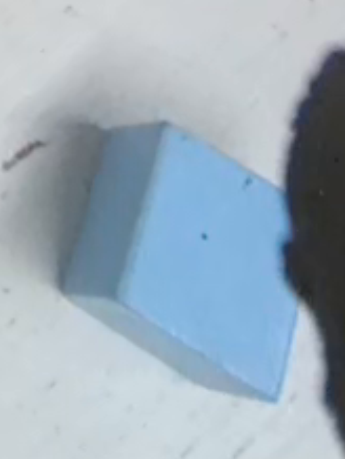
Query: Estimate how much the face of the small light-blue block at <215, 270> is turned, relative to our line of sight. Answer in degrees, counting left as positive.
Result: -22
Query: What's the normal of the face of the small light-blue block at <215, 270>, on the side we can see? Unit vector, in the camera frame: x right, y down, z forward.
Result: x=0.35, y=-0.02, z=-0.94
